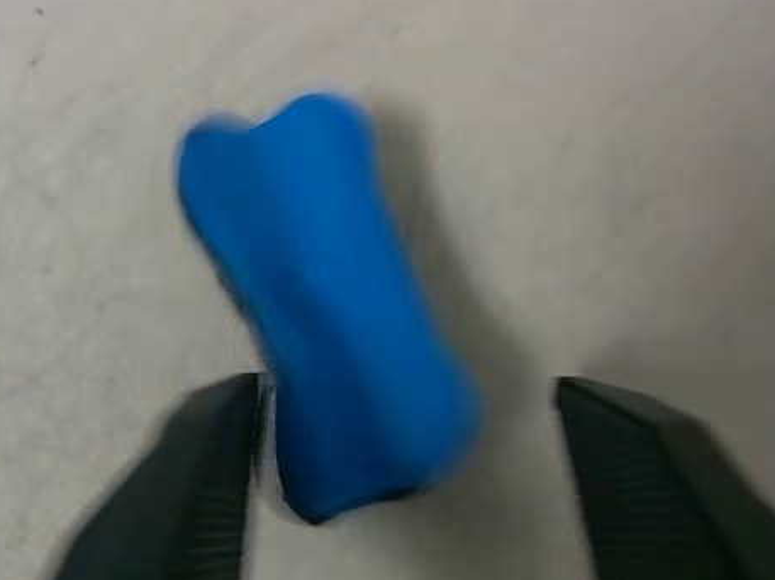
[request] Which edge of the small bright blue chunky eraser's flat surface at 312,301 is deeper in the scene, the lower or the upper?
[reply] the upper edge
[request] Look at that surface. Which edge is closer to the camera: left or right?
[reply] the right edge
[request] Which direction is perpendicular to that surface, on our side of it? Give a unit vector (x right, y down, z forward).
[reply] x=-0.23, y=-0.23, z=-0.95
